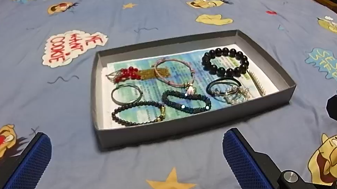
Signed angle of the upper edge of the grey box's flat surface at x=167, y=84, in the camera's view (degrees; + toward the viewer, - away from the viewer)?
-50

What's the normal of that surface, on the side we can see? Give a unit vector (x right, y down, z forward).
[0.00, -0.73, -0.68]

